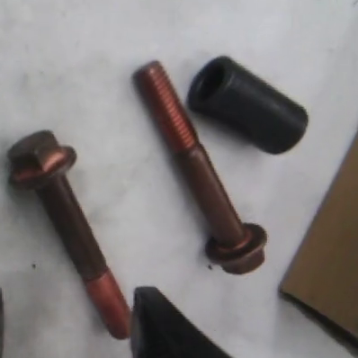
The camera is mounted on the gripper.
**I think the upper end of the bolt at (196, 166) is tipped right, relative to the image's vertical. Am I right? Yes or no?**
no

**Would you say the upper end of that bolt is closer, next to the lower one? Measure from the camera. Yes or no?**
yes

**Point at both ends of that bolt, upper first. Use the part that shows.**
(145, 65) and (250, 271)

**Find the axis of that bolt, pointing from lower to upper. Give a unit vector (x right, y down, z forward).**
[-0.42, -0.80, -0.43]

